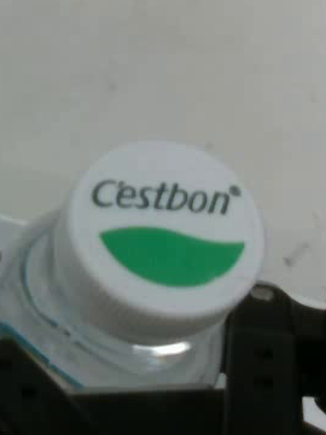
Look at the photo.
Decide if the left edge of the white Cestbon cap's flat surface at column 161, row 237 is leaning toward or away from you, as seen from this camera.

toward me

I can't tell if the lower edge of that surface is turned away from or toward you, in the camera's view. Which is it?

toward me

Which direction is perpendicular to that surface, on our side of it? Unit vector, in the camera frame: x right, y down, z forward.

x=0.18, y=-0.48, z=-0.86

